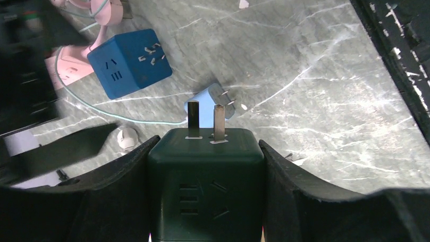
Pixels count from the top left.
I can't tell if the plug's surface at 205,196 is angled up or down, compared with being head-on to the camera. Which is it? down
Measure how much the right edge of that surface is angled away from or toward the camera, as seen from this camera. toward by 4°
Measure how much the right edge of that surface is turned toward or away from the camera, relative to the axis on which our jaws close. 0°
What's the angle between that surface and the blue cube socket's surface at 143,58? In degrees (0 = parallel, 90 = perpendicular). 59°
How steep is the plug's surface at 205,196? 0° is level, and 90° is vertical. 32°
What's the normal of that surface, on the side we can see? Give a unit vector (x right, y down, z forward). x=-0.03, y=0.19, z=-0.98
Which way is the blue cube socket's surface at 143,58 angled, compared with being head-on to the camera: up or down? up
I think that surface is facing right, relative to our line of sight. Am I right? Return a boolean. true
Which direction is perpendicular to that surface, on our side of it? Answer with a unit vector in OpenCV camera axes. x=0.80, y=-0.16, z=-0.58
